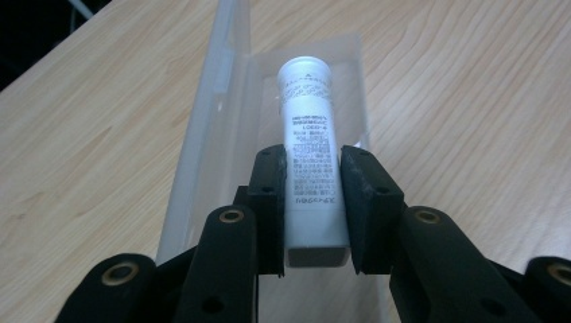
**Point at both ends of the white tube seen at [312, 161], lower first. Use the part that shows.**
[323, 267] and [301, 56]

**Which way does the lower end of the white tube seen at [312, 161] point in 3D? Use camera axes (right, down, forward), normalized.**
(0.05, 0.89, -0.46)

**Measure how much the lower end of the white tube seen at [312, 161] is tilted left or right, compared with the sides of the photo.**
right by 6°

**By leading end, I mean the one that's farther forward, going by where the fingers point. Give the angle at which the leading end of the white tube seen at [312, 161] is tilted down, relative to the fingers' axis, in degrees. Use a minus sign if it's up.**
-45

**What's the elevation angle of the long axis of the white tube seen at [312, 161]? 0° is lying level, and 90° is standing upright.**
2°

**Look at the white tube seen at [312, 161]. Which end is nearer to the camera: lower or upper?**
lower

